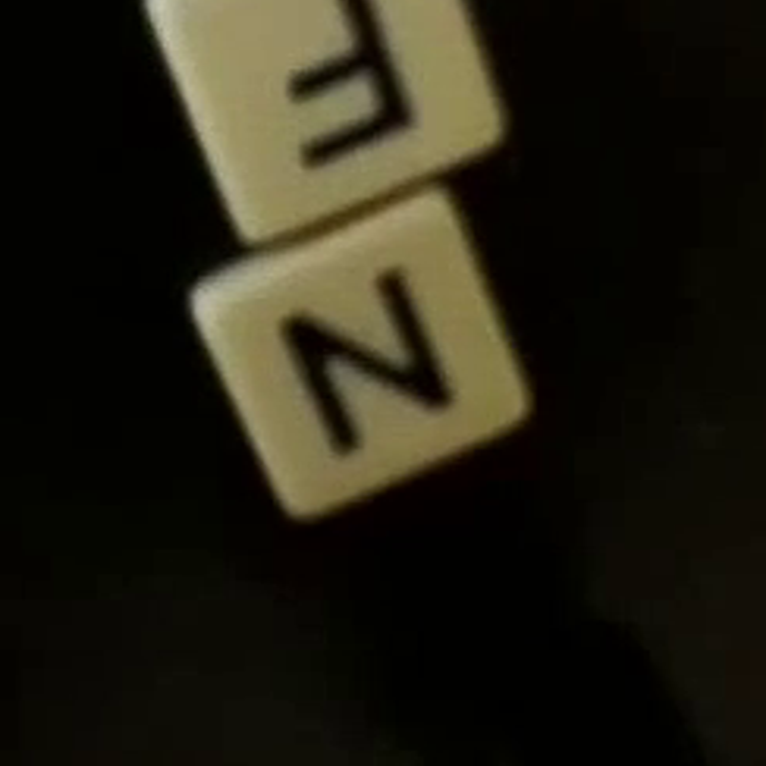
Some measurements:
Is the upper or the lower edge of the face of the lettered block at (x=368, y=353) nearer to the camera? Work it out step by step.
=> Normal (right, down, forward): [0.23, 0.42, -0.88]
Result: The upper edge
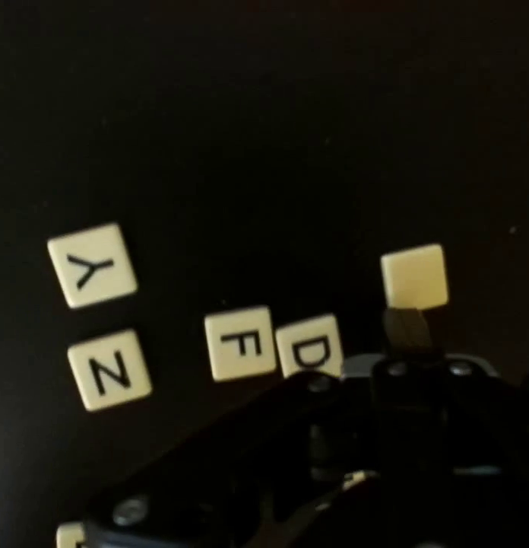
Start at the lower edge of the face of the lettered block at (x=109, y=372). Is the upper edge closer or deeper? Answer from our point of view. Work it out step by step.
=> Normal (right, down, forward): [0.14, 0.21, -0.97]
Result: Closer
